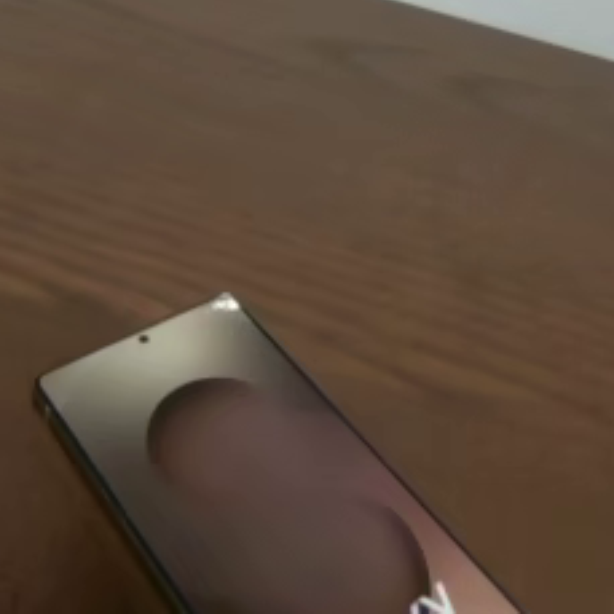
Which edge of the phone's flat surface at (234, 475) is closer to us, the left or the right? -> Left.
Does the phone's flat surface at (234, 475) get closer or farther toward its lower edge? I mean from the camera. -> Closer.
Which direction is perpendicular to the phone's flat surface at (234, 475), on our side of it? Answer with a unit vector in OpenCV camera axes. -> x=0.18, y=-0.69, z=-0.70
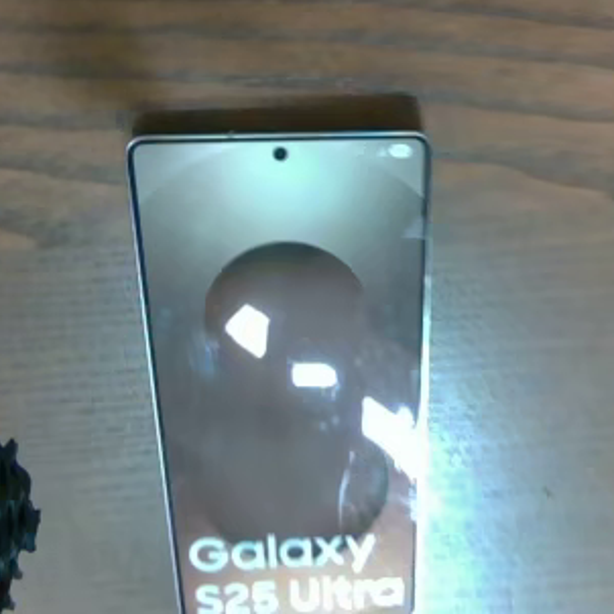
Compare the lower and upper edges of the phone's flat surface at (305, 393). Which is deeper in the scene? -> Lower.
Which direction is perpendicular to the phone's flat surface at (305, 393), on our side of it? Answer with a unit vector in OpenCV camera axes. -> x=0.01, y=0.39, z=-0.92
